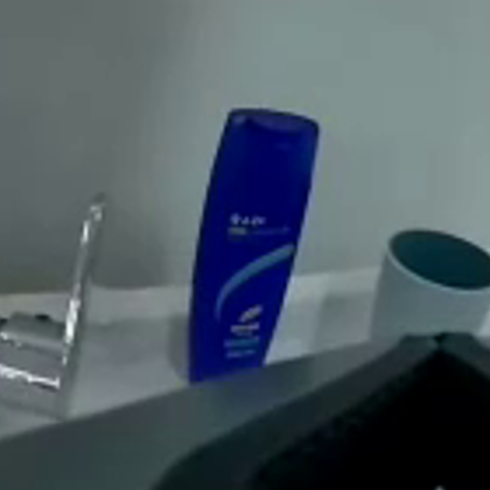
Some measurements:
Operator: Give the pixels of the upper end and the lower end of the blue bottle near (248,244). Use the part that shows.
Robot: (280,112) and (219,385)
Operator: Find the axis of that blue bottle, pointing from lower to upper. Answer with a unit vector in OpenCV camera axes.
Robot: x=0.19, y=-0.86, z=-0.47
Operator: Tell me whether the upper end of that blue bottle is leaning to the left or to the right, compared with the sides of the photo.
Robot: To the right.
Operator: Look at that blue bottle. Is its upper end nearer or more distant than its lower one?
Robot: Nearer.
